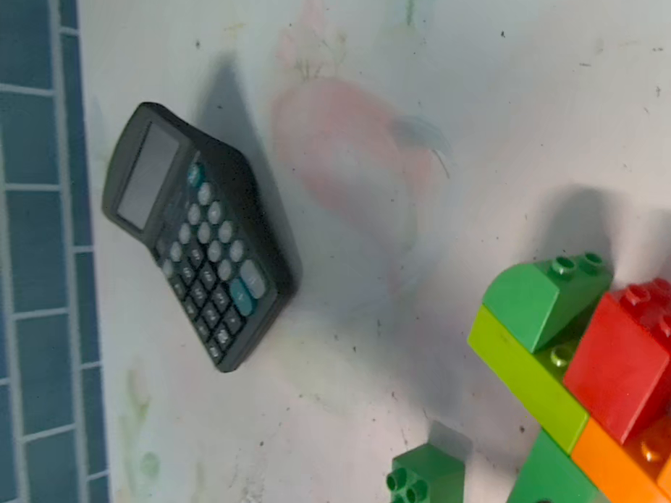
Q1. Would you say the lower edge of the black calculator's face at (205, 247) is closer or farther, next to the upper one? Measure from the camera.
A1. Farther

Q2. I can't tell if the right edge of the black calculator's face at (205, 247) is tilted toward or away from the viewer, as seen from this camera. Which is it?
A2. Toward

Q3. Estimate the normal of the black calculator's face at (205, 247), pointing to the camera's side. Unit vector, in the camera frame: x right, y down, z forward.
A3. [-0.84, 0.19, -0.51]

